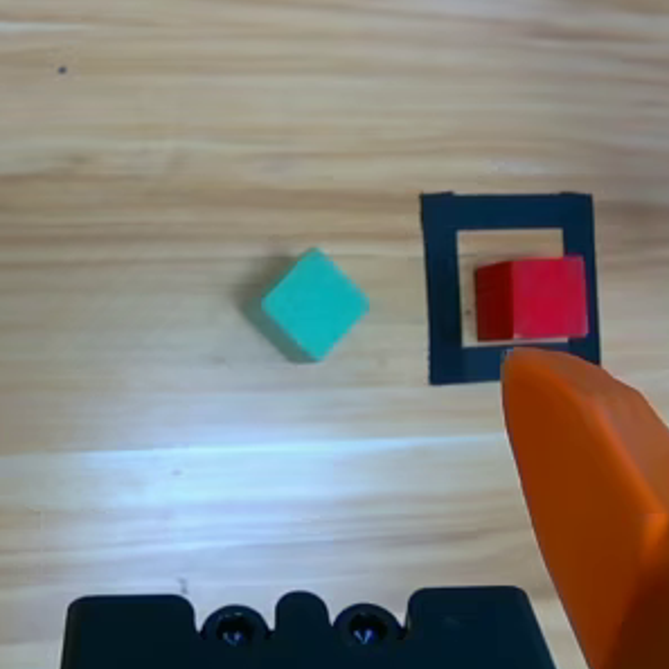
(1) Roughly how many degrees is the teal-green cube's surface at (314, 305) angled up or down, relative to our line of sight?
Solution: up by 5°
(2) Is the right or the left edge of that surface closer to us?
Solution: the left edge
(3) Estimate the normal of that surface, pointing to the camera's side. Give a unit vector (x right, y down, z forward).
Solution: [0.32, -0.05, -0.95]
